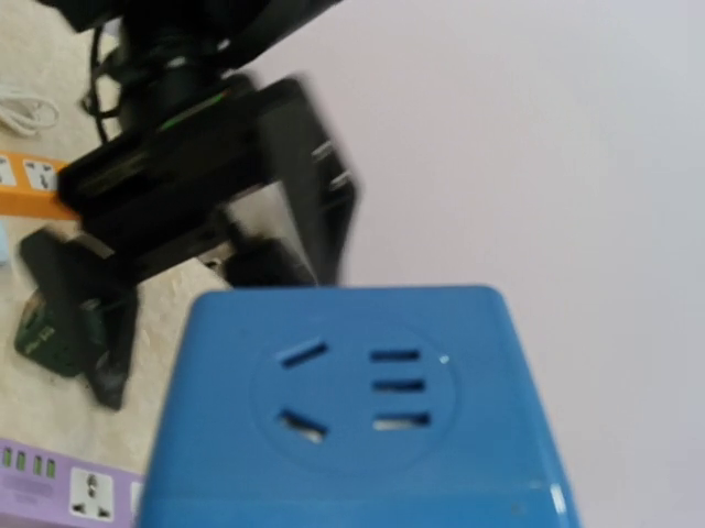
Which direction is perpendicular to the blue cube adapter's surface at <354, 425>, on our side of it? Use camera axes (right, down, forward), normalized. x=0.01, y=-0.79, z=-0.61
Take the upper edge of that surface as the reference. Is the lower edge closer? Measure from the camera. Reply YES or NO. YES
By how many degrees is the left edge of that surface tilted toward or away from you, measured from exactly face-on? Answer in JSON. {"direction": "toward", "degrees": 1}
